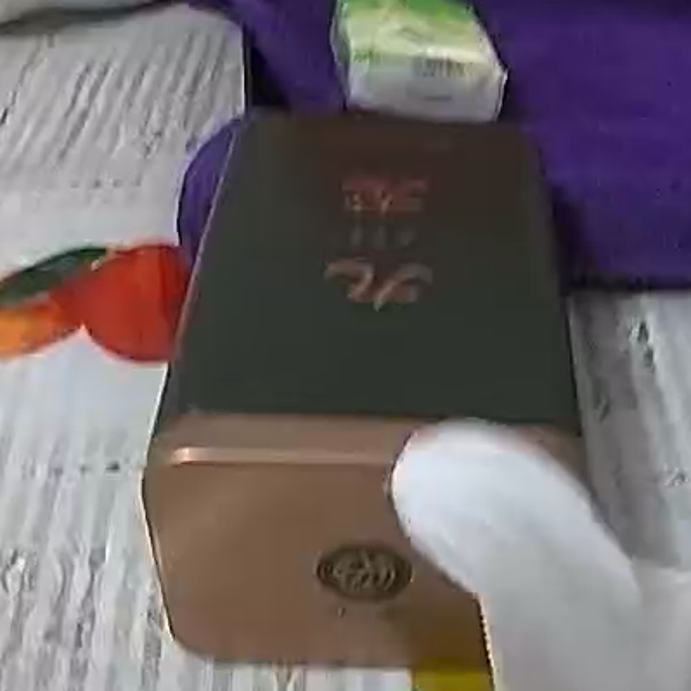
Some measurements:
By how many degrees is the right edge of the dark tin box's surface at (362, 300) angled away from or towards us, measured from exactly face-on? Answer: away from us by 2°
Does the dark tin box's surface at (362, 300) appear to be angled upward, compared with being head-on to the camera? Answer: yes
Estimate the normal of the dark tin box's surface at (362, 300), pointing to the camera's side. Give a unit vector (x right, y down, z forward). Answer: x=0.00, y=-0.75, z=-0.66
